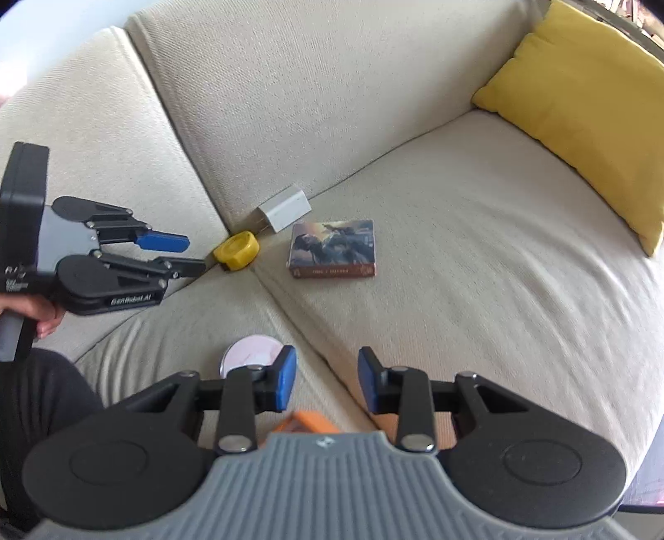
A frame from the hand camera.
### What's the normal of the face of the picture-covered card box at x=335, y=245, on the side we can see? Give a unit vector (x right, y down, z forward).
[-0.15, -0.47, -0.87]

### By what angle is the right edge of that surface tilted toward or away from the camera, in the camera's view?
Toward by 10°.

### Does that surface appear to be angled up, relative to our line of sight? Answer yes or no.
Yes.

